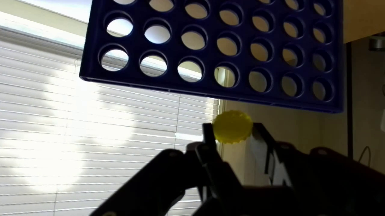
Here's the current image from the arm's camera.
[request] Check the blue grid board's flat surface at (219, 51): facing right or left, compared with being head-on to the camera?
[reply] right
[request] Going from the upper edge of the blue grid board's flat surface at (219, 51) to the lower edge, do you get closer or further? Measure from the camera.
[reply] closer
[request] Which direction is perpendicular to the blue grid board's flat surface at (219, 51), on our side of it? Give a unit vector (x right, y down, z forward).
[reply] x=0.18, y=-0.13, z=-0.98
